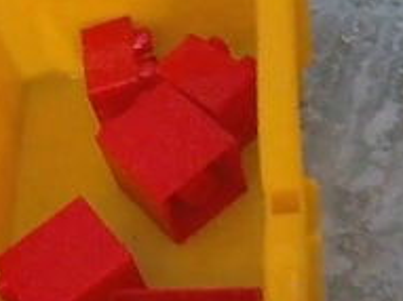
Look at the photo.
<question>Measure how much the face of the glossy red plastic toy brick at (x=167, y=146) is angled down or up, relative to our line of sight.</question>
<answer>32° up</answer>
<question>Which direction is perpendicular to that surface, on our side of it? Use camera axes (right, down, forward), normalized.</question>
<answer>x=-0.18, y=-0.52, z=-0.84</answer>
